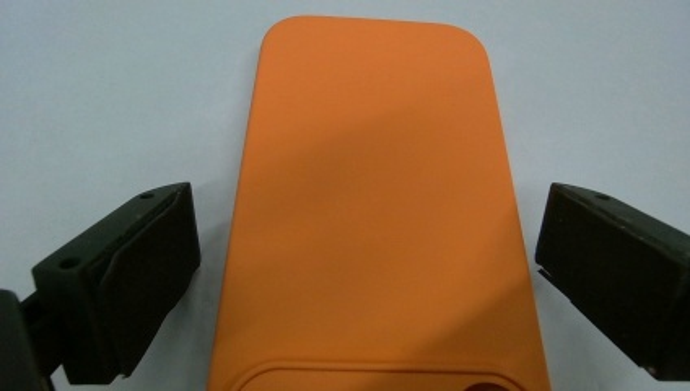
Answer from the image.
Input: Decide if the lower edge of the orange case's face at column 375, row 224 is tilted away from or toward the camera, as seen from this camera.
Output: toward
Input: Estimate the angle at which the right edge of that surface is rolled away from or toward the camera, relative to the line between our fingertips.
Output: away by 4 deg
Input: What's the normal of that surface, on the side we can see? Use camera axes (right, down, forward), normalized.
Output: x=0.06, y=-0.39, z=-0.92
